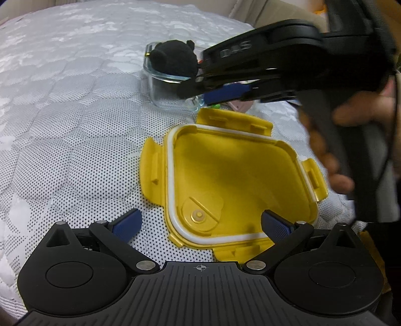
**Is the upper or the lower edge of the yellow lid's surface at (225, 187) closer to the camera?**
the lower edge

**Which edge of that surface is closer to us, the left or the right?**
the left edge

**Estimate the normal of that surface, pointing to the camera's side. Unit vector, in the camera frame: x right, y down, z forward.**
(0.30, -0.58, -0.76)

